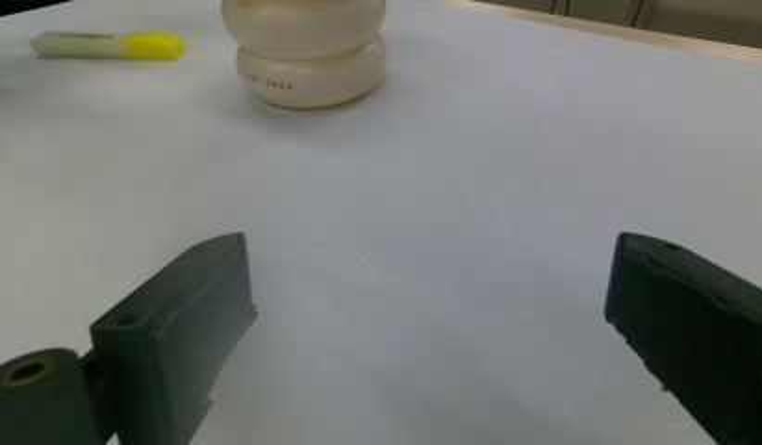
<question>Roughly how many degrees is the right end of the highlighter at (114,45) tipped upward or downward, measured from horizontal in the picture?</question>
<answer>Downward by 1 deg</answer>
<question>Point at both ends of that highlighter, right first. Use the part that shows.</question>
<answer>(184,45) and (31,44)</answer>
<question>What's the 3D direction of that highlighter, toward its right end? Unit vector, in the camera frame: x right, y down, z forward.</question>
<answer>(1.00, 0.02, -0.06)</answer>
